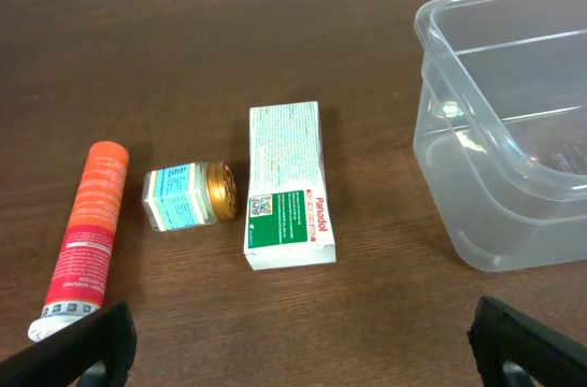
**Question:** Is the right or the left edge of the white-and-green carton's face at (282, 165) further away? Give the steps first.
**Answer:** Normal (right, down, forward): x=-0.22, y=-0.55, z=-0.81
Result: left

